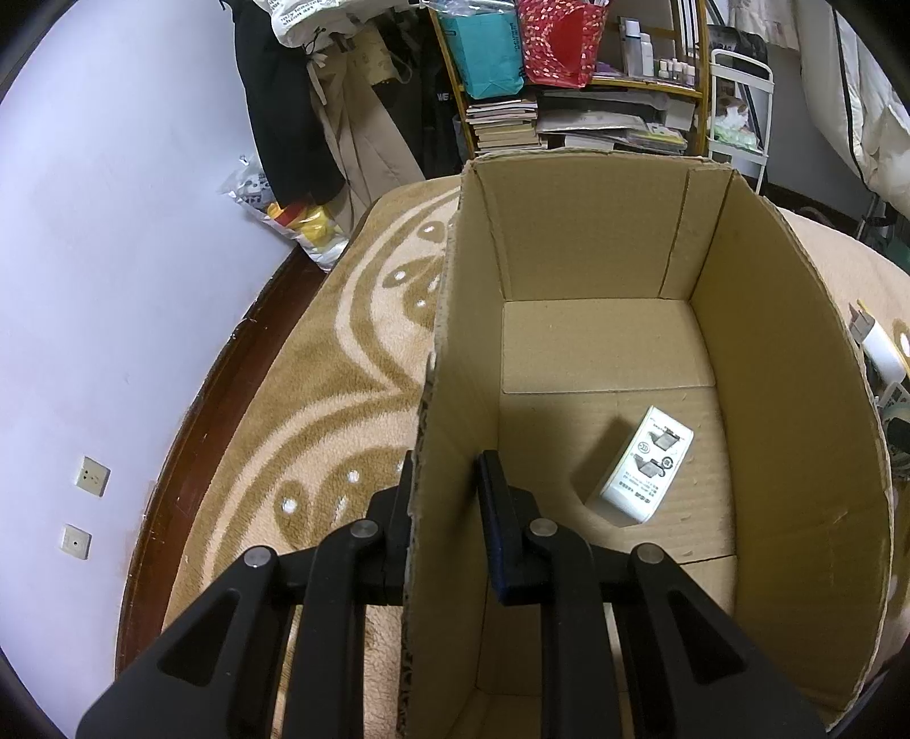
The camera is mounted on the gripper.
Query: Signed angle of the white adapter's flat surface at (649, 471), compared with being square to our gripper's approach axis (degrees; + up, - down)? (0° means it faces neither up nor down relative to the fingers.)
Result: 40
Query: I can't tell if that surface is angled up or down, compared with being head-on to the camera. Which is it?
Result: Up
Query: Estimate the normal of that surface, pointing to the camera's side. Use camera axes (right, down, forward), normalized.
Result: [-0.08, -0.42, -0.90]
